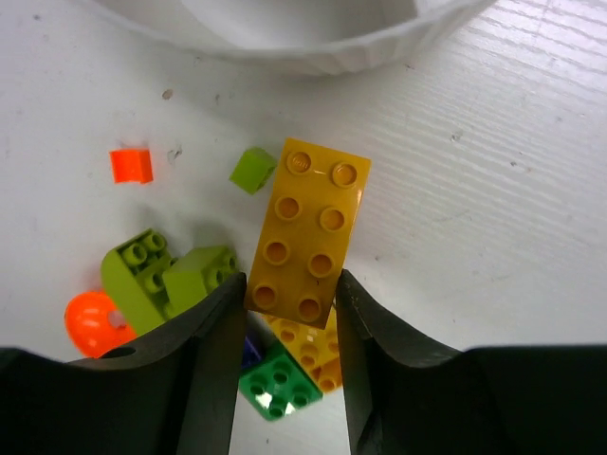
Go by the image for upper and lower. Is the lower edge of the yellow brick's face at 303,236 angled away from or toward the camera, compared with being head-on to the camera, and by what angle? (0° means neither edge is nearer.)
away from the camera by 4 degrees

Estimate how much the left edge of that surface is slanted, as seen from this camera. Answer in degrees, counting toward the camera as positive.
-3

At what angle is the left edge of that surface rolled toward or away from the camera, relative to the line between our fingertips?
away from the camera by 3 degrees

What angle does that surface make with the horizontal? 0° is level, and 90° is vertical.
18 degrees

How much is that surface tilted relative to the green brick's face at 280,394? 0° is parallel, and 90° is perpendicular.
13 degrees

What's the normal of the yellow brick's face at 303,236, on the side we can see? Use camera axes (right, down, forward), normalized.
x=-0.06, y=0.05, z=-1.00

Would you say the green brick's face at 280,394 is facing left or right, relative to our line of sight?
left

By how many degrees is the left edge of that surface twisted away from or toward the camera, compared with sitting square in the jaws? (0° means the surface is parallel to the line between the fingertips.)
away from the camera by 12 degrees

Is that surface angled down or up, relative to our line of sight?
down

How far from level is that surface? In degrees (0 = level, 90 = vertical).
7 degrees

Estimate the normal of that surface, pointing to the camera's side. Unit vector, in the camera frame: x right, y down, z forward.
x=-0.22, y=0.20, z=-0.95

